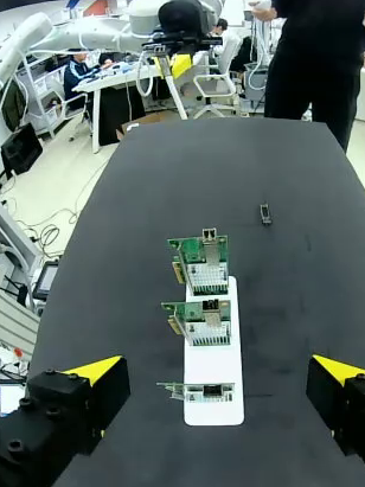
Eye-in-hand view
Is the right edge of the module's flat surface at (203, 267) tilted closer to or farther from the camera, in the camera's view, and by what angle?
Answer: 5 deg closer to the camera
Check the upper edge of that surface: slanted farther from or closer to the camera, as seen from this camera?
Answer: closer to the camera
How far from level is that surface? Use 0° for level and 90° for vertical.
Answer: 90 deg
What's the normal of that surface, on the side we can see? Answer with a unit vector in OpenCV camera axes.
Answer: [-0.10, 0.80, -0.60]
